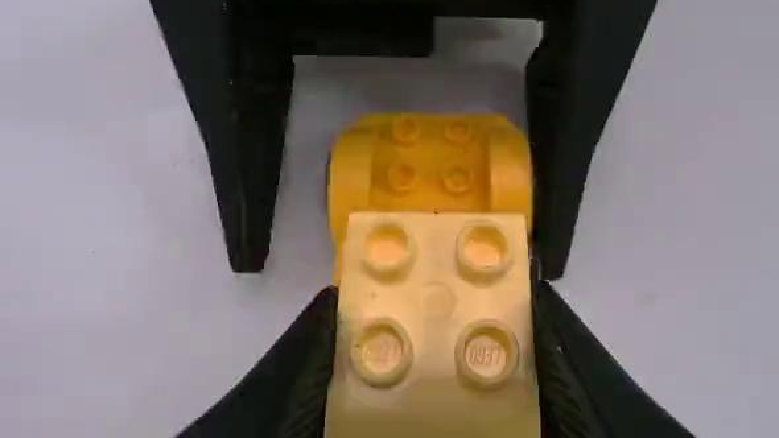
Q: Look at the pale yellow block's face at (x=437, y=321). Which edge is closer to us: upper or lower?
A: lower
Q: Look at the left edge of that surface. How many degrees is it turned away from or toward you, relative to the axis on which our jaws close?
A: 0 degrees
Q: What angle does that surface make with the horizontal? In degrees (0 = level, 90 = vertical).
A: 1 degree
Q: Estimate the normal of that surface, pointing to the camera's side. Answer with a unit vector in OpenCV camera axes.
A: x=-0.09, y=-0.34, z=-0.94
